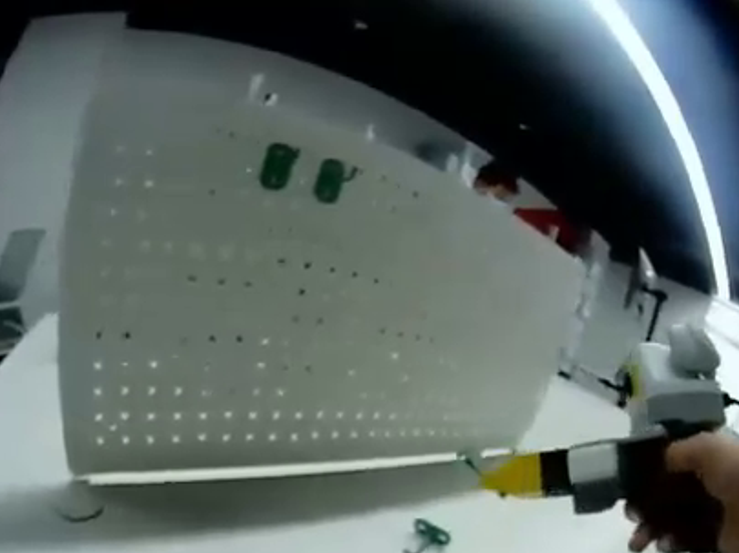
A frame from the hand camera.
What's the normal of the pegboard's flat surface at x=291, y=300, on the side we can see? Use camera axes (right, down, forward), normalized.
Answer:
x=0.52, y=0.16, z=-0.84
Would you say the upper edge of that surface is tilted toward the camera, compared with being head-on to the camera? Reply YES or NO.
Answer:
YES
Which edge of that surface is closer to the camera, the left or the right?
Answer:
left
